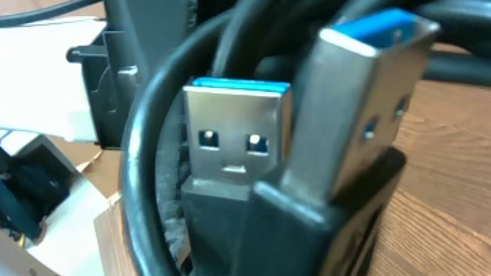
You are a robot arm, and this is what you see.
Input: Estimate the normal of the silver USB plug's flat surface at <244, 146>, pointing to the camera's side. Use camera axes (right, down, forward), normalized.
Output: (-0.23, 0.36, -0.90)
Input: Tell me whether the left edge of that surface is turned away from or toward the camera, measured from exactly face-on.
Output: Away.
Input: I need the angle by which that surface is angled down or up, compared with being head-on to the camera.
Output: Down by 23°.
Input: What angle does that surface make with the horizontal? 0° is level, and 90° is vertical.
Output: 76°.
